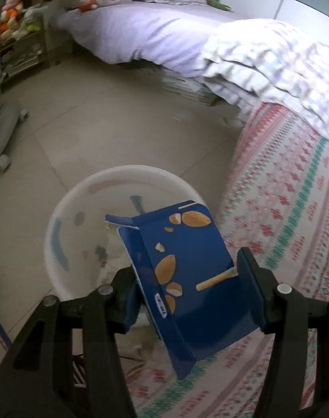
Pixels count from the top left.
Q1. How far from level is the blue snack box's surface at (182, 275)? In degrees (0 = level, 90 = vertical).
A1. 8°

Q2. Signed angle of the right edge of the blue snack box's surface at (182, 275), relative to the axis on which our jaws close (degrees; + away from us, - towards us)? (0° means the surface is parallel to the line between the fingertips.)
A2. 17

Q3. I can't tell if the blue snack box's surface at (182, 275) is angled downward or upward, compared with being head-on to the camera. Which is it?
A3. up

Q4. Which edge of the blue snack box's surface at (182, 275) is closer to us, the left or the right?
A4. left

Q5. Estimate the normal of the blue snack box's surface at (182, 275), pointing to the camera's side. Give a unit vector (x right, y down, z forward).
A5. (0.18, -0.50, -0.85)

